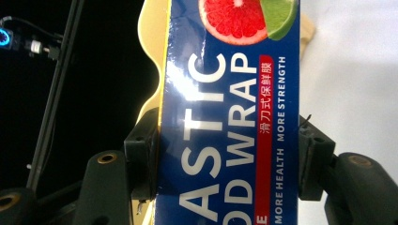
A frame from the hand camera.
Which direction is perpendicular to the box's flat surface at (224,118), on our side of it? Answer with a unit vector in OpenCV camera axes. (-0.05, -0.10, -0.99)
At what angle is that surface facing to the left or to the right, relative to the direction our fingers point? 3° left
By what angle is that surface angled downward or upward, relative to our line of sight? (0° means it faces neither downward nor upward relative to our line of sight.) 4° up
